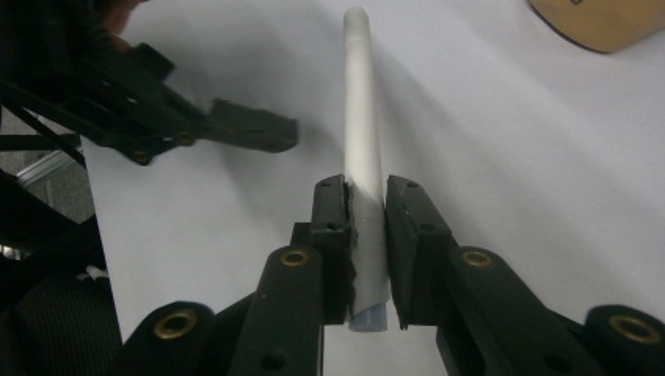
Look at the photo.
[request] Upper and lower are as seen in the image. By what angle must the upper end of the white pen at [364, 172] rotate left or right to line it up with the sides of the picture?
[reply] Turn it 3° right
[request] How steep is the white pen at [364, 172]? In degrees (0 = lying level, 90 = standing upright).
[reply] 6°
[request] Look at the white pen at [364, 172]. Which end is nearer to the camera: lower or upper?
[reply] Lower
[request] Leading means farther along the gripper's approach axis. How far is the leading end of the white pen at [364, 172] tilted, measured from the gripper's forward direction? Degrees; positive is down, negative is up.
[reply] -43
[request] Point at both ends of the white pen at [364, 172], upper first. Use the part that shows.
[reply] [356, 8] and [371, 331]
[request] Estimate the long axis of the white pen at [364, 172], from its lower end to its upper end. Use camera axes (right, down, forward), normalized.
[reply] x=0.01, y=-0.87, z=0.49
